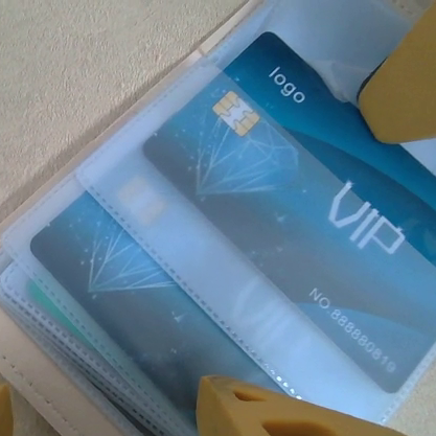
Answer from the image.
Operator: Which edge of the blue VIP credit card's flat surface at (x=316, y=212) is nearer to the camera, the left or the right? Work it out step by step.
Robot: Normal (right, down, forward): (0.33, -0.22, -0.92)
Result: left
